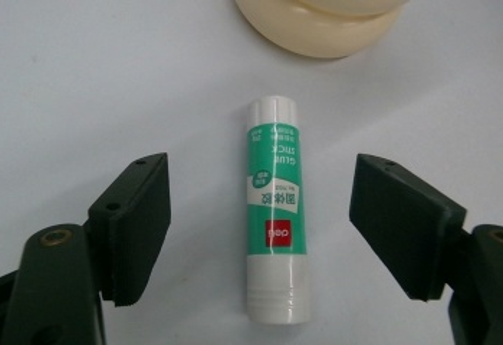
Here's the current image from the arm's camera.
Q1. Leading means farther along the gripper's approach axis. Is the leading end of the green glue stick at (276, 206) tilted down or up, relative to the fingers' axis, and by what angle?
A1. 58 degrees up

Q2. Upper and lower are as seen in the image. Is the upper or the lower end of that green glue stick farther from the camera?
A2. upper

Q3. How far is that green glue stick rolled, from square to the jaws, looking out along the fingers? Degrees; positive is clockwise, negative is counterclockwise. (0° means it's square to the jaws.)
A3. 0

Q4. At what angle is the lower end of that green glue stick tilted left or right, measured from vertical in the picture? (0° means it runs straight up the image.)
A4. 2 degrees right

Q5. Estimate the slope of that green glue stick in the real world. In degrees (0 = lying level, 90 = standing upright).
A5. 2 degrees

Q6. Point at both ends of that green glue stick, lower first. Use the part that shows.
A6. (279, 324) and (273, 96)

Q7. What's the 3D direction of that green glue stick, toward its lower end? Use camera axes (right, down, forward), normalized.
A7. [0.01, 0.97, -0.24]

